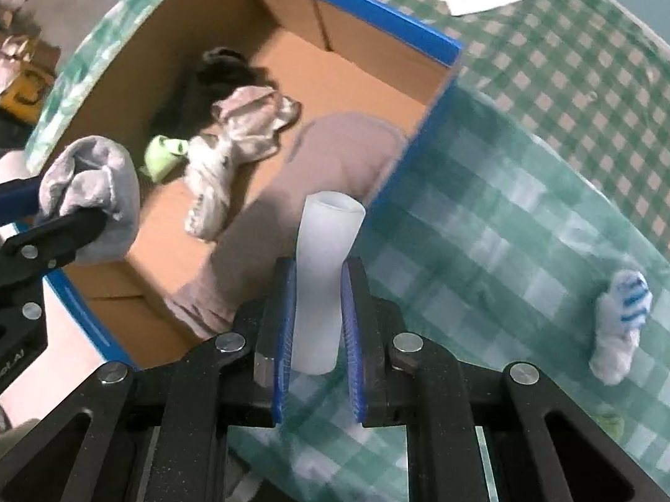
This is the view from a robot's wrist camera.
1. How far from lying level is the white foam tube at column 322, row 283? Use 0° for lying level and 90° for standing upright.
26 deg
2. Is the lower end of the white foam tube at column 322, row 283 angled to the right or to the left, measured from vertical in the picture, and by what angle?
left by 6 deg
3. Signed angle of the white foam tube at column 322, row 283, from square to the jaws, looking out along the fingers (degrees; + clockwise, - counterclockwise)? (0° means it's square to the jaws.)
5
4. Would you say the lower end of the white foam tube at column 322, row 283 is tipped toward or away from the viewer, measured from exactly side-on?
away
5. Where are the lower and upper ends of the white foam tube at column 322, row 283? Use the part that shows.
column 311, row 374 and column 331, row 191
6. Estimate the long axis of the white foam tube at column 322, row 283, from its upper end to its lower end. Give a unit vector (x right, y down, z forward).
x=-0.10, y=0.90, z=0.42
